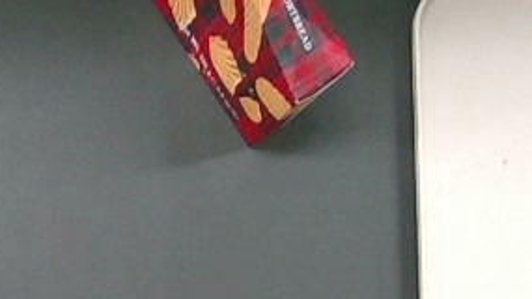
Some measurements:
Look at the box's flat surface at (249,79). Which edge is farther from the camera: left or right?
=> The left edge
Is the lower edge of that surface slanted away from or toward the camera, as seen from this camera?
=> Away from the camera
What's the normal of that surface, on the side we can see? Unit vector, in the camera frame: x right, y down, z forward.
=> [-0.73, 0.47, -0.50]
